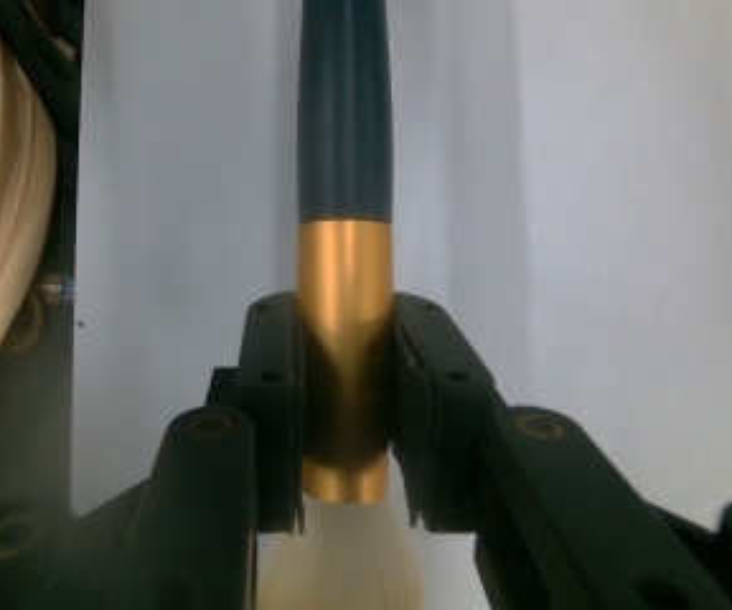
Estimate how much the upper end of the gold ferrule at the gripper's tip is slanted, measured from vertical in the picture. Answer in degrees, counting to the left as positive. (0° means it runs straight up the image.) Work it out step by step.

Ends: upper (345, 221); lower (350, 502)
Result: 1

